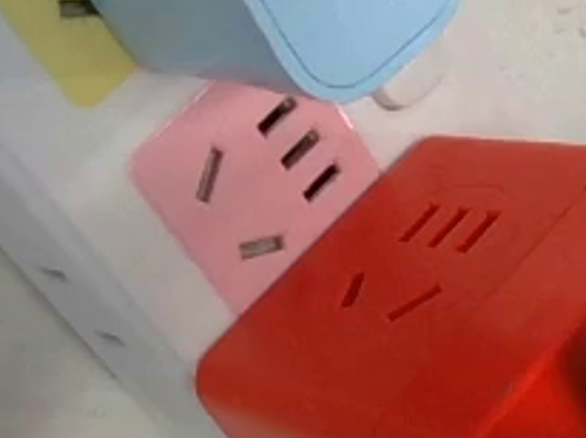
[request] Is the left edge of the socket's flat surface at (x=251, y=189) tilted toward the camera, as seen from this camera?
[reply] Yes.
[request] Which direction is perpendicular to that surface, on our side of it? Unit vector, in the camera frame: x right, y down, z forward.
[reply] (0.54, 0.09, -0.84)
